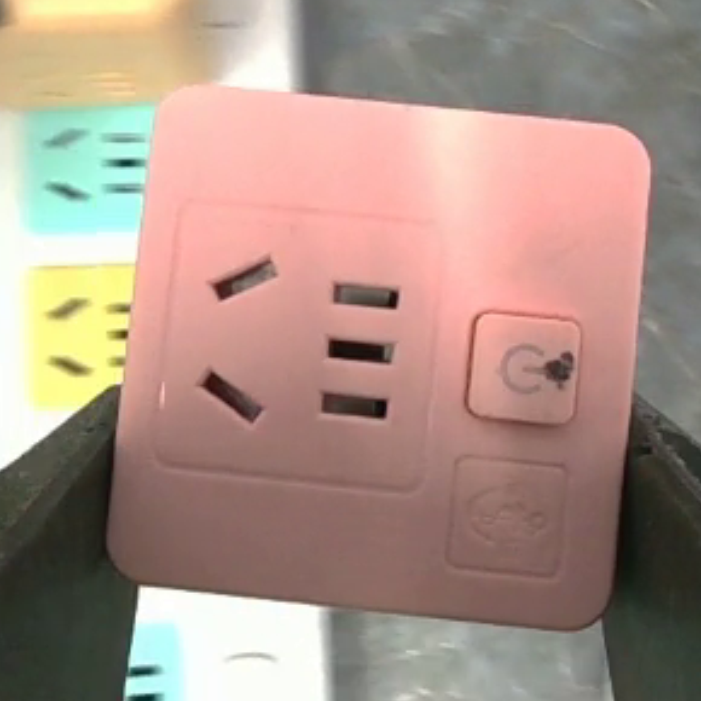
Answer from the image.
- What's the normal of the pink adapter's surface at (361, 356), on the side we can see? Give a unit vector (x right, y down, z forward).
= (-0.06, 0.02, -1.00)
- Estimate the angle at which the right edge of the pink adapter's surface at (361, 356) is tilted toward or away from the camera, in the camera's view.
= toward by 3°
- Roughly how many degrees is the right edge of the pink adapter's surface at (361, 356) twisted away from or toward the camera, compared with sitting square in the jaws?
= toward by 2°
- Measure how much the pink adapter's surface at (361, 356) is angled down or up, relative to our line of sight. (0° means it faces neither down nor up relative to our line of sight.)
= down by 2°
